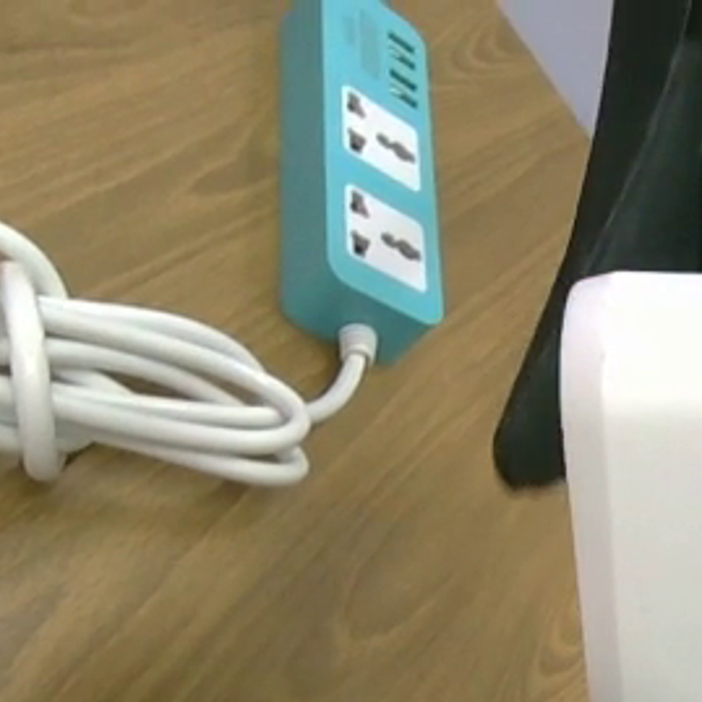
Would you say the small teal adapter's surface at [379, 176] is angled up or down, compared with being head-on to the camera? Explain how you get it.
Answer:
Normal (right, down, forward): x=0.54, y=-0.50, z=-0.68
Result: Up.
